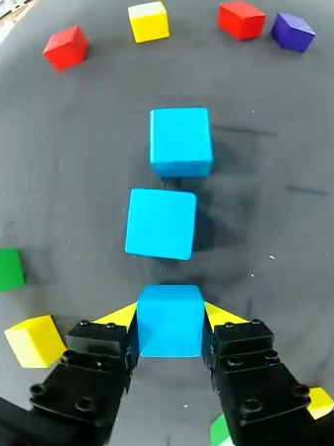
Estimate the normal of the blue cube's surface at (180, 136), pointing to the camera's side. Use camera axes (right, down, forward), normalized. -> x=-0.09, y=-0.04, z=-1.00
